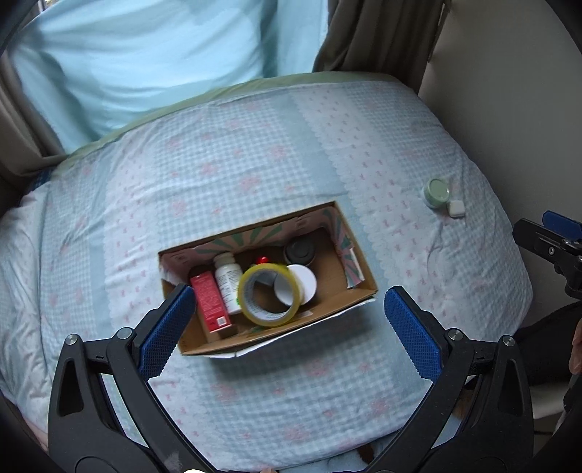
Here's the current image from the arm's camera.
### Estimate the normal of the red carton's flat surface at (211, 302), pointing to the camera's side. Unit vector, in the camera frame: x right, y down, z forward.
(0.04, -0.36, -0.93)

